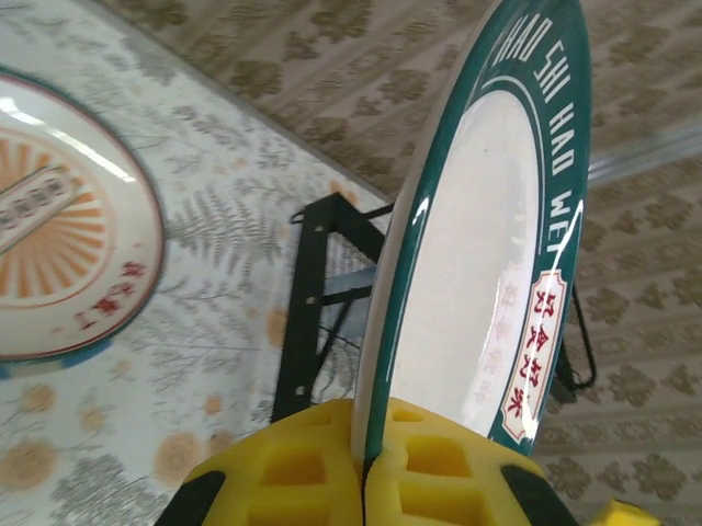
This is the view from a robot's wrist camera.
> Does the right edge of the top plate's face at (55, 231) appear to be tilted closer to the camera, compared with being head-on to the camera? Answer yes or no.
No.
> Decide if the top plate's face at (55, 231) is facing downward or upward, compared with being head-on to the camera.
Upward.
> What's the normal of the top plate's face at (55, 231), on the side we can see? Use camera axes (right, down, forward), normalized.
[0.80, -0.26, -0.54]
